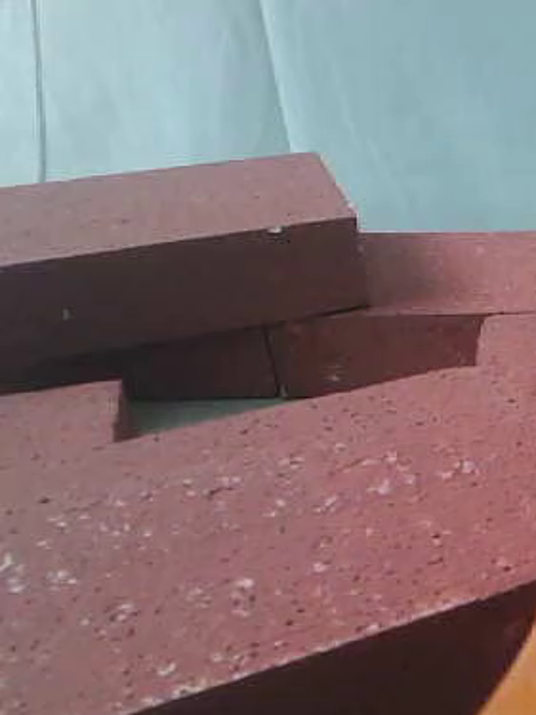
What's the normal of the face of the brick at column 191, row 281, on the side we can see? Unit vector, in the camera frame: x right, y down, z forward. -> [0.12, 0.44, -0.89]
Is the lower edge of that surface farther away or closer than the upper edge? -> Farther away.
